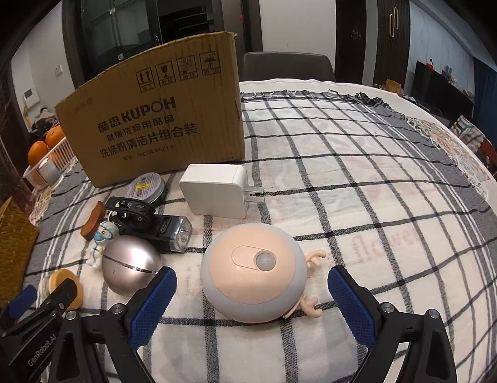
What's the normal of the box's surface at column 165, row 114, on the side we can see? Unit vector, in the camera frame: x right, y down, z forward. [0.08, 0.71, -0.70]
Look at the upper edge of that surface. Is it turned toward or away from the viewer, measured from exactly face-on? Toward the viewer.
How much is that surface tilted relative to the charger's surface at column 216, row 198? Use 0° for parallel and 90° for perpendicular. 14 deg.
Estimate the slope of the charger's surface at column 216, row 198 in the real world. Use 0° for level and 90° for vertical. 90 deg.
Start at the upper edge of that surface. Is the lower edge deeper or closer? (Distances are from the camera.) Deeper.
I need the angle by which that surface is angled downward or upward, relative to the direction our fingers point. 37 deg downward.
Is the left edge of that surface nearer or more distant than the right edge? More distant.
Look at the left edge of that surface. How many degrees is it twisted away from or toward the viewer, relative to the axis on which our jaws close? 9 deg away from the viewer.
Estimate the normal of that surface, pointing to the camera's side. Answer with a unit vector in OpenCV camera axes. [-0.16, 0.70, -0.69]
